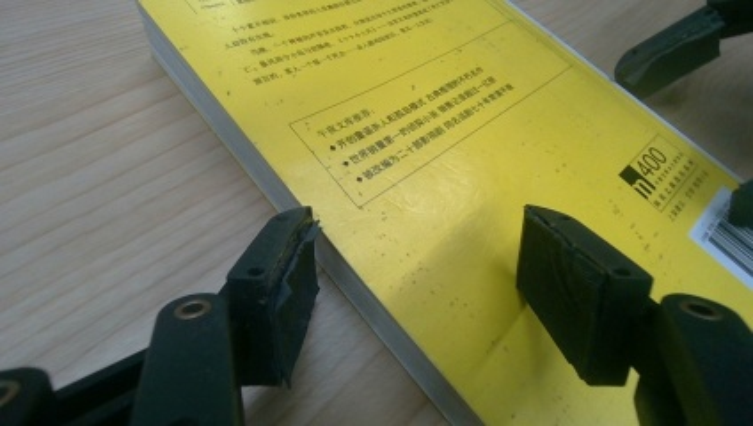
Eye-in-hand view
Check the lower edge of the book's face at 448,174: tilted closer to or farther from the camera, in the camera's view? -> Closer.
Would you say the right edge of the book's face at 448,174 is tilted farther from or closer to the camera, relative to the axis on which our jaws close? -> Farther.
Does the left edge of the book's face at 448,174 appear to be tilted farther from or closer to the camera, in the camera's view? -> Closer.
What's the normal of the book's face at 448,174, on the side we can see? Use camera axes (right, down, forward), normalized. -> [0.20, -0.48, -0.85]
